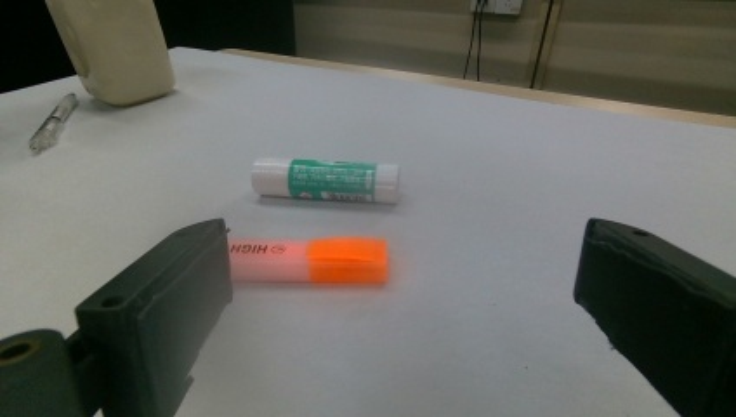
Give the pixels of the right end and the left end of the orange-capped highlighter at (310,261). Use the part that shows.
(387,263) and (229,260)
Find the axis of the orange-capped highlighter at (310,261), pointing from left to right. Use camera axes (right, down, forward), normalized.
[1.00, 0.01, -0.04]
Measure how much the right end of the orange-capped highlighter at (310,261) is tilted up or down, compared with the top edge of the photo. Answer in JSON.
{"direction": "down", "degrees": 1}
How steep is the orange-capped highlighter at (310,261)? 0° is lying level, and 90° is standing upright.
1 deg.
